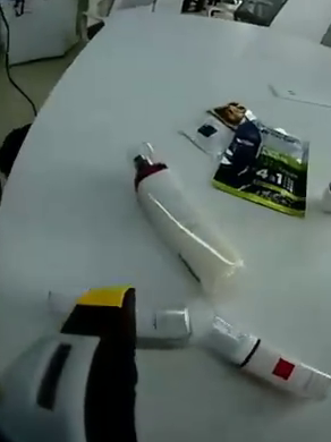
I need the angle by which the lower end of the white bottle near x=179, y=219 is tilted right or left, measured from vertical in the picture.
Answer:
35° right
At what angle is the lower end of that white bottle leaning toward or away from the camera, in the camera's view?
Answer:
26° toward the camera
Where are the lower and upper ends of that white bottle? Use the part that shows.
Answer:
x=227, y=281 and x=137, y=154
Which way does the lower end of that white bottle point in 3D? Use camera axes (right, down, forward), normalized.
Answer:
(0.51, 0.75, -0.42)
